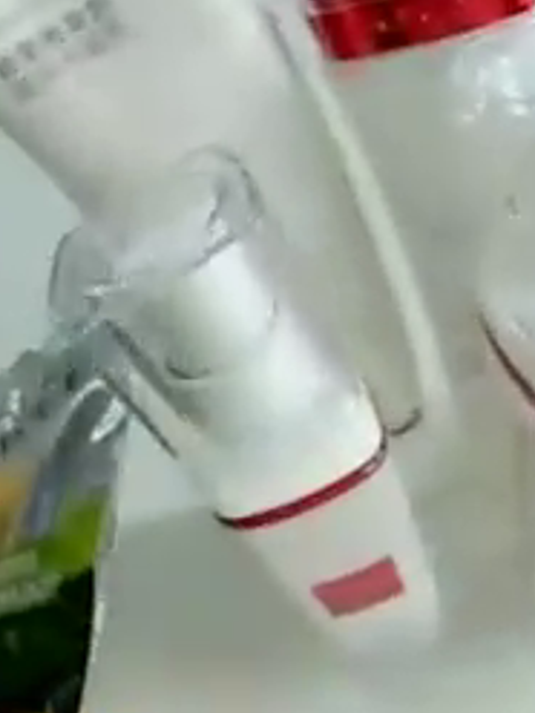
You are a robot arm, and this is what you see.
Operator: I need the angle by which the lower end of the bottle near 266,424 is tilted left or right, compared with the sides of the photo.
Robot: 33 deg right
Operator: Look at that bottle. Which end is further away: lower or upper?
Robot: Lower
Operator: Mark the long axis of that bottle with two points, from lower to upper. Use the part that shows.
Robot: 404,655 and 108,206
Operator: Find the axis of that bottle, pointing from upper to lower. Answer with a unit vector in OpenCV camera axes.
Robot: [0.46, 0.72, 0.52]
